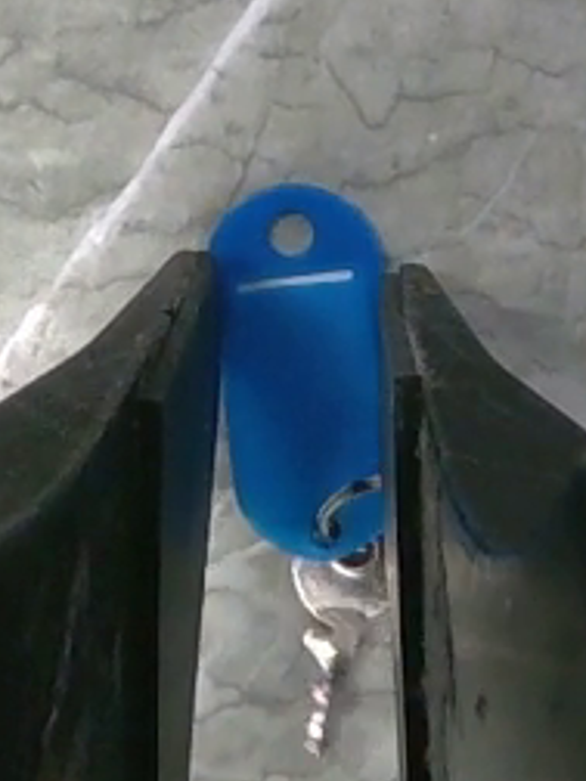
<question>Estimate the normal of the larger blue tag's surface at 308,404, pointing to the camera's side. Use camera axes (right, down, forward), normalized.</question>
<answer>x=-0.05, y=0.39, z=-0.92</answer>
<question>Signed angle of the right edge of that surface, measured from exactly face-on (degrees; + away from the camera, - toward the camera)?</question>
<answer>-3</answer>
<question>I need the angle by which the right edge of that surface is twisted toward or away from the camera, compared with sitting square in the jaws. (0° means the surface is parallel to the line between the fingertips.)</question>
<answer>0 deg</answer>
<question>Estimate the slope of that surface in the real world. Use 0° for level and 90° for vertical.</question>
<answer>2 deg</answer>
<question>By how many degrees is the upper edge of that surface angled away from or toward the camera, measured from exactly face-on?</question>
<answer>toward by 24 deg</answer>
